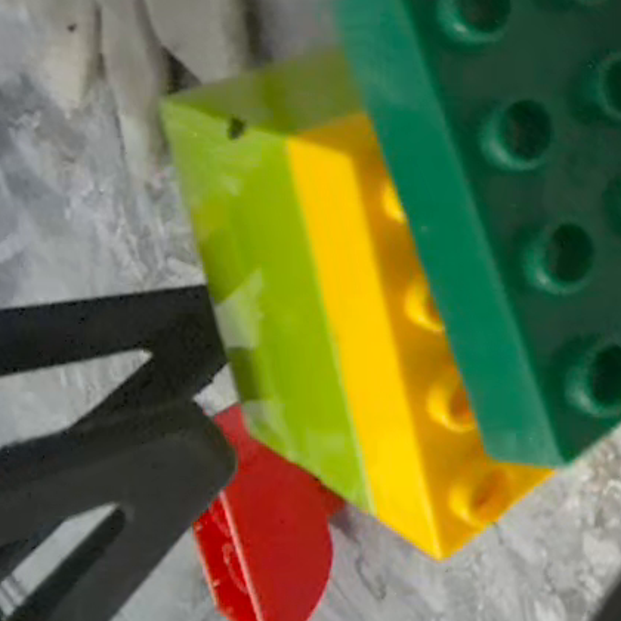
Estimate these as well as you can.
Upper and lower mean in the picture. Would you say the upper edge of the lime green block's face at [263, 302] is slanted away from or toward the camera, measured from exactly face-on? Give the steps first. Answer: Normal (right, down, forward): [-0.88, 0.38, -0.29]
Result: toward the camera
